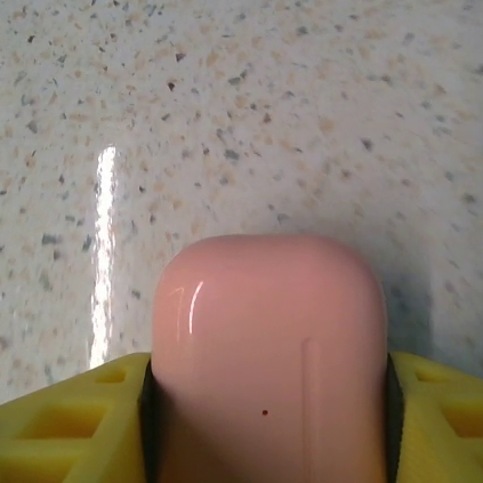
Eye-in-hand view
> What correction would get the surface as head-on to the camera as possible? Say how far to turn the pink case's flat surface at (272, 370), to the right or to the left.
Turn it to the right by 3°
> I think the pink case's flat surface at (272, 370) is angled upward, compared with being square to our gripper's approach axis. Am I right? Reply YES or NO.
YES
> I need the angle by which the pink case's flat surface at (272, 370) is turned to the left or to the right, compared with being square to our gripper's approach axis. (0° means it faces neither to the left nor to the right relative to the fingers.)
To the left by 4°
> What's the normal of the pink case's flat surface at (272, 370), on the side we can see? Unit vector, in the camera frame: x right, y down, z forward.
(-0.12, 0.01, -0.99)
